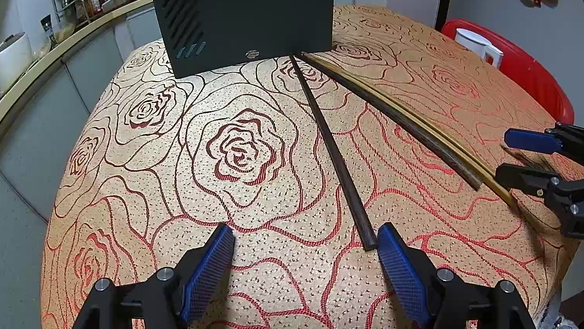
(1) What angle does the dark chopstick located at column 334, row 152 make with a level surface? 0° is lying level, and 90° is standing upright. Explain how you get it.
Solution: Ends: upper column 290, row 55; lower column 373, row 250
Axis, lower to upper (right, down, forward): x=-0.18, y=-0.73, z=0.66
Up: x=-0.06, y=-0.66, z=-0.75
Result: 1 degree
